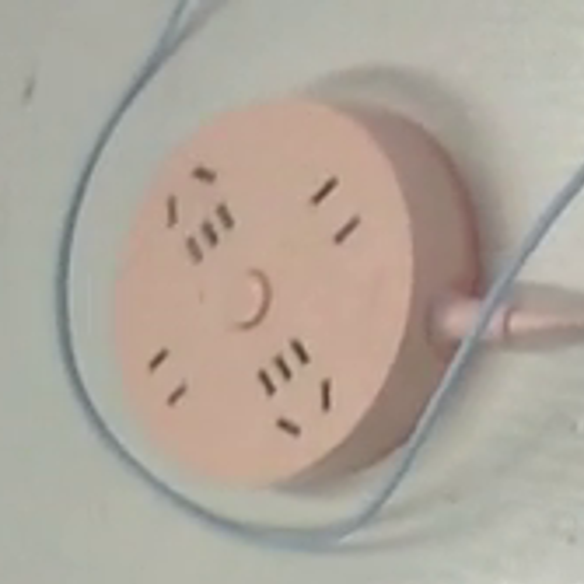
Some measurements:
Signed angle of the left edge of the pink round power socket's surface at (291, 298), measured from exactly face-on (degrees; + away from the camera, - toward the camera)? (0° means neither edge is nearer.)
36

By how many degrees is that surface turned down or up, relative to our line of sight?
3 deg up.

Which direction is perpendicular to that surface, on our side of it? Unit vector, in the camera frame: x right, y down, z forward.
x=-0.59, y=-0.05, z=-0.81

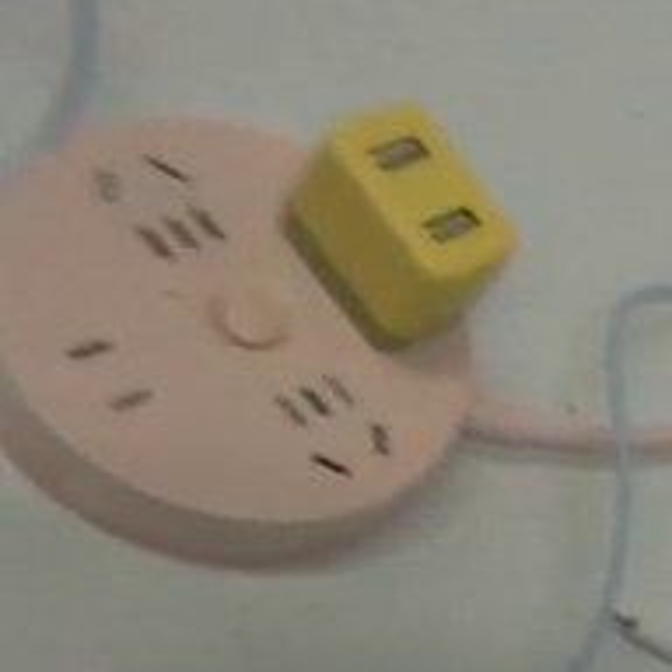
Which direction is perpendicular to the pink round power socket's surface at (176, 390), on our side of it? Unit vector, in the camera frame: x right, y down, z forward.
x=0.28, y=-0.41, z=-0.87

